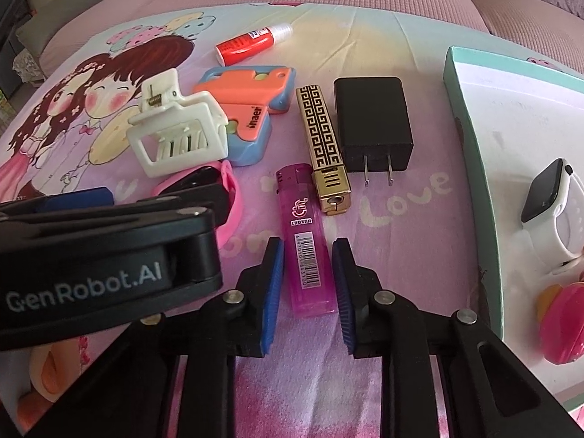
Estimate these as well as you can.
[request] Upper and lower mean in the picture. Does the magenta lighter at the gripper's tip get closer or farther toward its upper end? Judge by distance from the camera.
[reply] Farther
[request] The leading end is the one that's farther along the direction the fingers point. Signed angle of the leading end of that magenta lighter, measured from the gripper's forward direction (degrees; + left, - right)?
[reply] 11
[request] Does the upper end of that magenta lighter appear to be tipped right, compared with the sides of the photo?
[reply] Nope
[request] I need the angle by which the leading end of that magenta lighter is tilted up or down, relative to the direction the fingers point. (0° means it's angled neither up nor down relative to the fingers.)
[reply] Up by 37 deg
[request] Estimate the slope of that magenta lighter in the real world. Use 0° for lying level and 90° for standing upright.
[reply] 2 deg
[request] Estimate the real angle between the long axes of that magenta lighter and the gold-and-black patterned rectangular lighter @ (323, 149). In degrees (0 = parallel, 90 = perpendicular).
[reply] 5 deg
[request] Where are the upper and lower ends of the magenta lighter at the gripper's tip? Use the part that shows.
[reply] (291, 165) and (317, 315)
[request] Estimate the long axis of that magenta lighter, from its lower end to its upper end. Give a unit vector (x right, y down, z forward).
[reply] (-0.13, -0.87, 0.48)
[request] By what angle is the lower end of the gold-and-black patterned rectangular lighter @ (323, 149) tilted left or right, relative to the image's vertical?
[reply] Right by 14 deg
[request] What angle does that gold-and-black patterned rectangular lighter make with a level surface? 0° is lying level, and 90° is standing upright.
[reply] 3 deg
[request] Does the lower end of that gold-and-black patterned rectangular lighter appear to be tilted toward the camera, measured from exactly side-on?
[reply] Yep
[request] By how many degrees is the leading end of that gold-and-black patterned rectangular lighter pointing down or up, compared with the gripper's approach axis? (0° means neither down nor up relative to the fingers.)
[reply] Up by 43 deg
